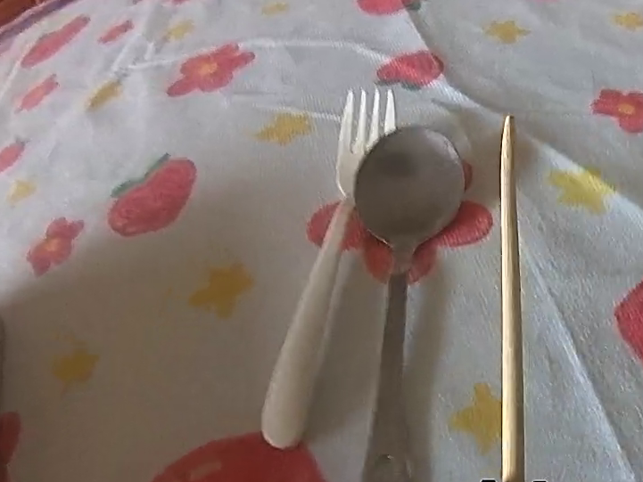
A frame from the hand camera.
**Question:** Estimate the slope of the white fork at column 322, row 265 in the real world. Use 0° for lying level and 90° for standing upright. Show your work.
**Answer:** Ends: upper column 376, row 87; lower column 284, row 448
Axis, lower to upper (right, down, forward): (0.21, -0.80, 0.56)
Up: (-0.24, -0.63, -0.74)
Result: 2 degrees

